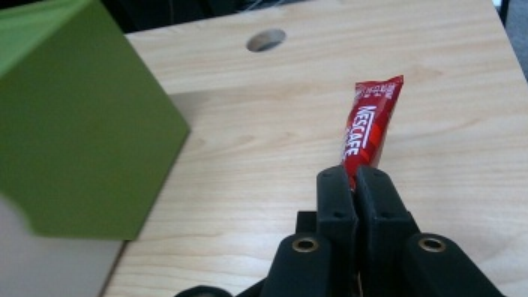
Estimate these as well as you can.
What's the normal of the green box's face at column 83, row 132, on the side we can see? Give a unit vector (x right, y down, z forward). x=0.91, y=-0.06, z=-0.40
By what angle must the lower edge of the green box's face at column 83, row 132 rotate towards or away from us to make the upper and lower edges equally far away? turn it away from us by 7 deg
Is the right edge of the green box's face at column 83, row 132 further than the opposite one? yes
